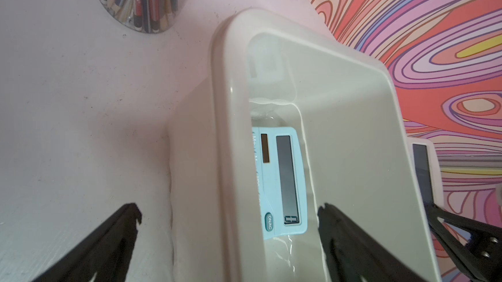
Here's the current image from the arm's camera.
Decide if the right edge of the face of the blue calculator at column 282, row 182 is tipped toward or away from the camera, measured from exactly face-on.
Away
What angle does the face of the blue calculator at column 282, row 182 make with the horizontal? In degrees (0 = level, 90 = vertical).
6°
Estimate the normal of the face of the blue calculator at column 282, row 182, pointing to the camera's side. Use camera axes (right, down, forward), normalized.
(0.59, -0.08, -0.80)
